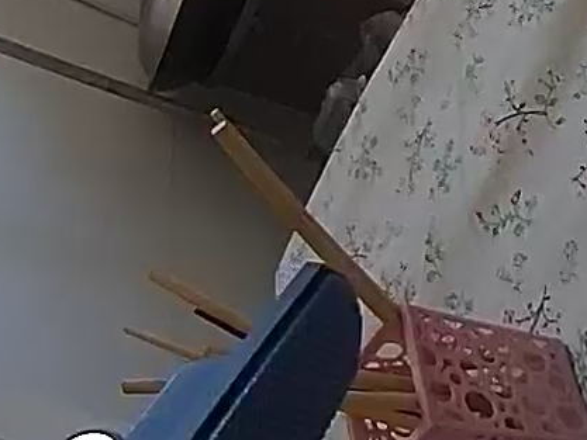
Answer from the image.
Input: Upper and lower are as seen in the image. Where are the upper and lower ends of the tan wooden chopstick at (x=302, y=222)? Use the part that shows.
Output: (x=208, y=116) and (x=402, y=323)
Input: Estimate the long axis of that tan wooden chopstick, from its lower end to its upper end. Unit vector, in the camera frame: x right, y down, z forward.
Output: (-0.66, -0.68, -0.32)
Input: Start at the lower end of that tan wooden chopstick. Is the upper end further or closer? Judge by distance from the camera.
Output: Closer.
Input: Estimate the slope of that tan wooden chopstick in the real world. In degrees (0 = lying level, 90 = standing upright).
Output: 61°.
